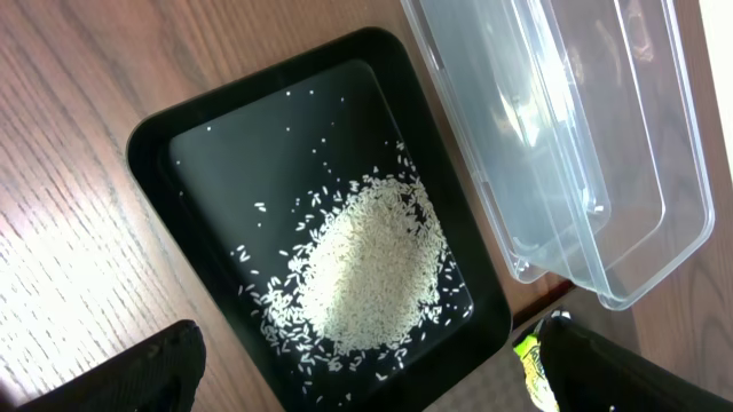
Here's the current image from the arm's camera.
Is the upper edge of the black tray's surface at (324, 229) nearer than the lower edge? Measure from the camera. yep
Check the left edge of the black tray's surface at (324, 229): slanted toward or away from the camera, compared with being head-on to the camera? toward the camera
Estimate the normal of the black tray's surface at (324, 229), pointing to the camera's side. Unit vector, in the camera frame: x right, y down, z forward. (0.35, 0.09, -0.93)
